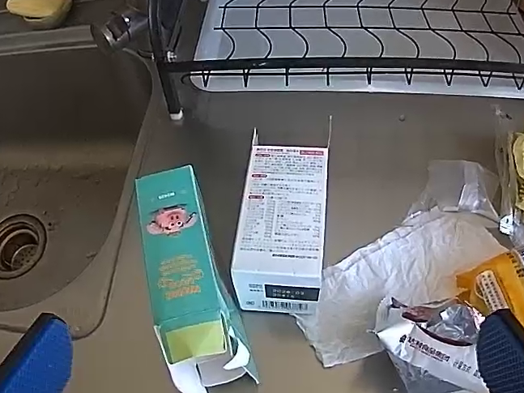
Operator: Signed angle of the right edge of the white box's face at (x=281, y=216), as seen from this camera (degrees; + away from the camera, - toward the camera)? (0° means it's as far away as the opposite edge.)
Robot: -3
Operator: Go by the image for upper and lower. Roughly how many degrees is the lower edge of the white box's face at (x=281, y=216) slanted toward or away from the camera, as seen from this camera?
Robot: 35 degrees toward.
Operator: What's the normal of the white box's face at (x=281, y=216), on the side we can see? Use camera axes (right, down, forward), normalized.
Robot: [-0.07, -0.60, -0.80]
